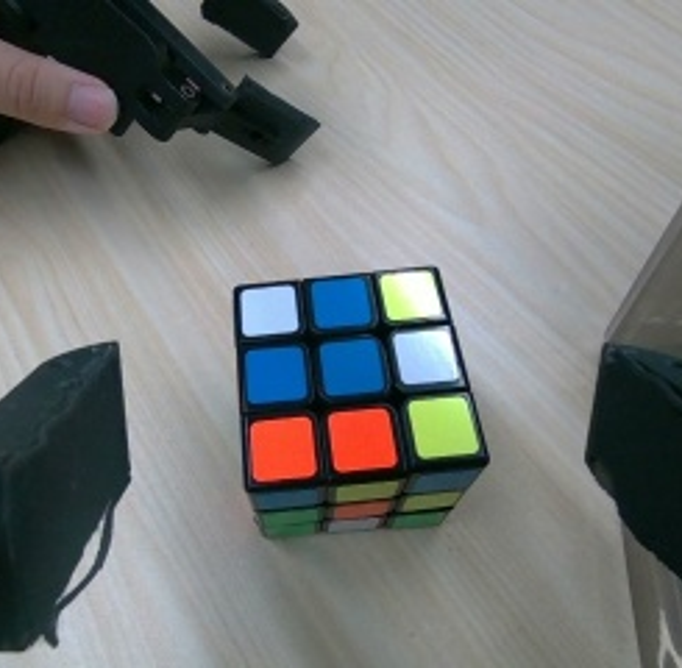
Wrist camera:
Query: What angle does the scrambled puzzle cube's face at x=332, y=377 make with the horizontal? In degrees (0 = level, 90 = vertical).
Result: 1°.
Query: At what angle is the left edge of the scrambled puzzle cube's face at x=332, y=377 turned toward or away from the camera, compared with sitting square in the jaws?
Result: Away by 2°.
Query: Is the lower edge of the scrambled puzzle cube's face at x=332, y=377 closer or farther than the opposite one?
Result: Closer.
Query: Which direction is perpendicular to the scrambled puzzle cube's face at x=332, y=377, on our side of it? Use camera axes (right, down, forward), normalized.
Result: x=0.02, y=-0.49, z=-0.87
